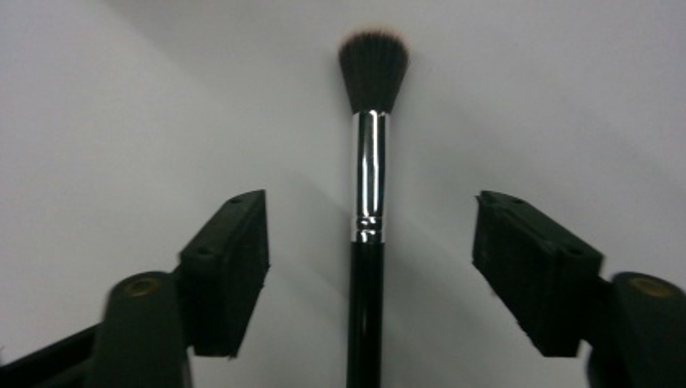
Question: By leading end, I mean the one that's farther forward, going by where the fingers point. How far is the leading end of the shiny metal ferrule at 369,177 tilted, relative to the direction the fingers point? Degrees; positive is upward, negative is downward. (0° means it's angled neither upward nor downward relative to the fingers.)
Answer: 68

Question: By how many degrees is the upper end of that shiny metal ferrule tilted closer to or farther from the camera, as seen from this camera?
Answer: farther from the camera by 7°

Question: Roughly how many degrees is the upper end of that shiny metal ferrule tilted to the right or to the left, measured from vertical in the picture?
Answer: to the right by 2°

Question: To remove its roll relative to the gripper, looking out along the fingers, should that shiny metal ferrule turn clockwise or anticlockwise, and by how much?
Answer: turn it anticlockwise by 2°

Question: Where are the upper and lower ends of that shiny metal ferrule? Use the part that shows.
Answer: 371,110 and 367,242

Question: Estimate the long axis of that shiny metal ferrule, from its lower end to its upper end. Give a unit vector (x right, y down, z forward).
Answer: [0.04, -1.00, 0.08]

